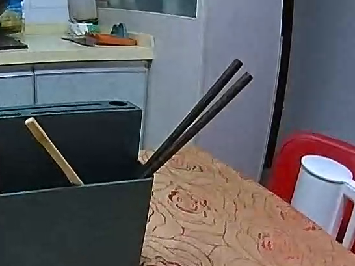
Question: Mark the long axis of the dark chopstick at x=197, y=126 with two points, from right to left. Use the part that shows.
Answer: x=250, y=74 and x=142, y=177

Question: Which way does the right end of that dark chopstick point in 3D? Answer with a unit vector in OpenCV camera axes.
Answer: (0.72, -0.67, -0.19)

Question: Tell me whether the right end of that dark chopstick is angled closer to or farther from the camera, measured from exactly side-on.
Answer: Closer to the camera.

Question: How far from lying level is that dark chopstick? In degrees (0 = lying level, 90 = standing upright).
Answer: 51 deg.

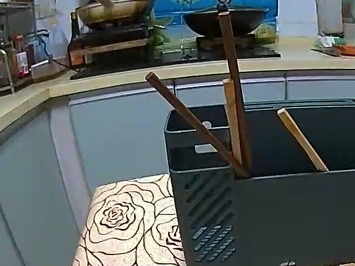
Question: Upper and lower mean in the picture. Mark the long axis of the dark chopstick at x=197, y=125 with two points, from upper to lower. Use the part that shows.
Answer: x=147, y=74 and x=247, y=176

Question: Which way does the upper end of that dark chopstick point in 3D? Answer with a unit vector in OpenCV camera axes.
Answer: (-0.63, -0.59, -0.50)

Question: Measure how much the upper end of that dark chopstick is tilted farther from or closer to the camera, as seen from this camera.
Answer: Closer to the camera by 33 deg.

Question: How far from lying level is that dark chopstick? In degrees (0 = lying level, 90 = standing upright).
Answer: 52 deg.

